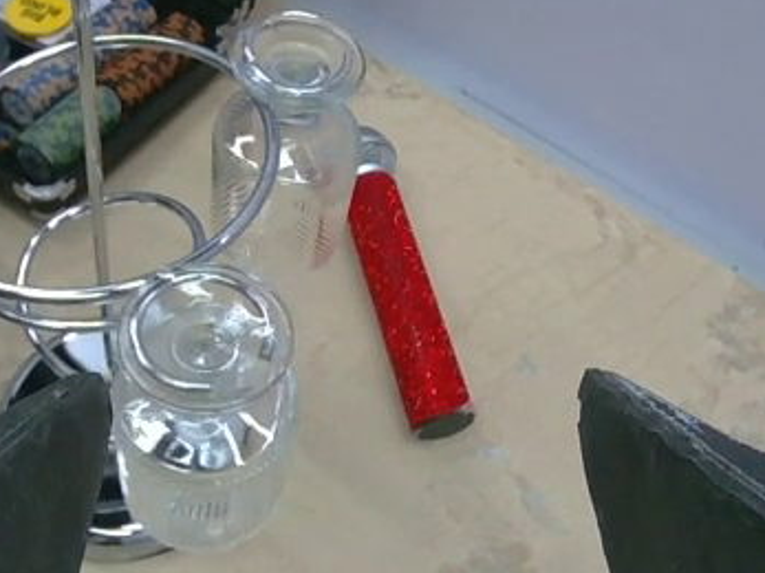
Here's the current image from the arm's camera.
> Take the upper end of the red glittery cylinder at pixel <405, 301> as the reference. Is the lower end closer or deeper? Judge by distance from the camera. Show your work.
Ends: lower <447, 435>; upper <364, 168>
Axis, upper to lower (right, down, forward): x=0.25, y=0.82, z=-0.51
Result: Closer.
